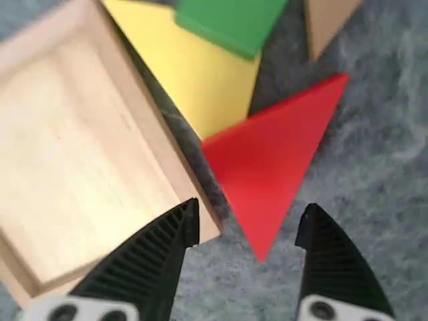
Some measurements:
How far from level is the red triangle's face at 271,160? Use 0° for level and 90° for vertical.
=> 6°
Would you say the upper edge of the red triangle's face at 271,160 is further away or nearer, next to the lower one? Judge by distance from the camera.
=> nearer
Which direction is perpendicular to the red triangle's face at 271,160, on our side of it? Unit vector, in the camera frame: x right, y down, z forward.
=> (0.01, 0.31, -0.95)
